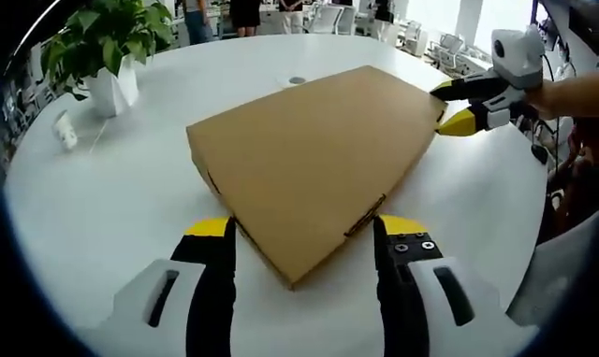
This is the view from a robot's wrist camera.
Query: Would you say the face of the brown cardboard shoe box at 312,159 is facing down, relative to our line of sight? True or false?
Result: false
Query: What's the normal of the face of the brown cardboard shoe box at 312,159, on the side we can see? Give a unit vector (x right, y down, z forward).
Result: x=0.03, y=-0.60, z=-0.80
